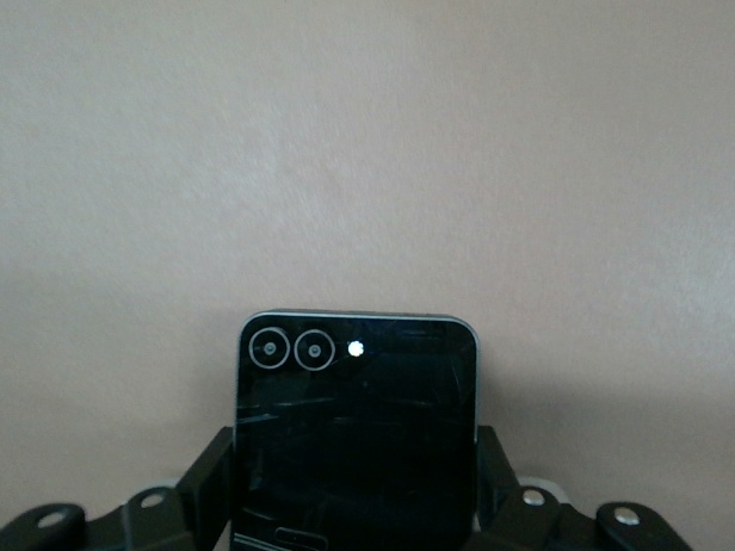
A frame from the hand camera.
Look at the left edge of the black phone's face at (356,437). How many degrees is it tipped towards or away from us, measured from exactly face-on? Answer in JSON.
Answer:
{"direction": "away", "degrees": 3}
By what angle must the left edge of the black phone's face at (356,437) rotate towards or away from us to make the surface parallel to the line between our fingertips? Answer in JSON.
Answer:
{"turn": "none", "degrees": 0}
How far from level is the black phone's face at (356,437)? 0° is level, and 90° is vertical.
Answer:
3°
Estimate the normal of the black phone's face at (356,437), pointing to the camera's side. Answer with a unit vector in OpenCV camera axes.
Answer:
[-0.04, -0.08, -1.00]
